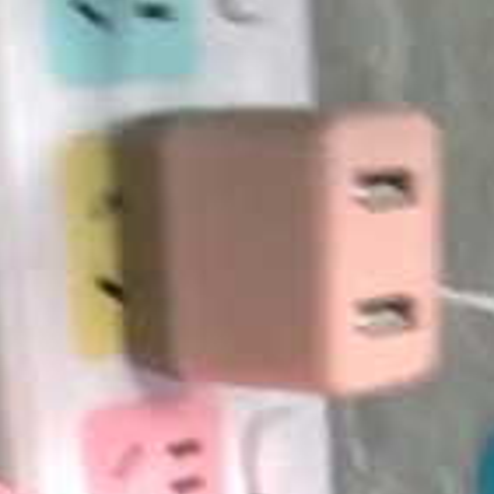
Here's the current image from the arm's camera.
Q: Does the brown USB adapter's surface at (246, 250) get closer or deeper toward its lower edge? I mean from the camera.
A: deeper
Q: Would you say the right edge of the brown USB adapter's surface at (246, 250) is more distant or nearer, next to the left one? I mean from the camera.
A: nearer
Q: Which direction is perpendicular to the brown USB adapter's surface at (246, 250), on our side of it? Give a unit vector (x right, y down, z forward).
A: x=-0.67, y=0.13, z=-0.73
